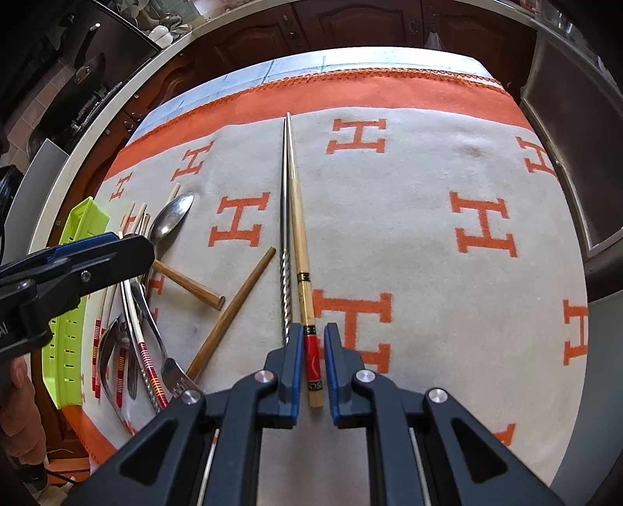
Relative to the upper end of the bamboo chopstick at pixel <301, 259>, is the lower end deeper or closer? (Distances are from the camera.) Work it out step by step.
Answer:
Ends: lower <318, 407>; upper <287, 112>
Axis, upper to lower (right, down, forward): x=0.11, y=0.91, z=-0.40
Result: Closer
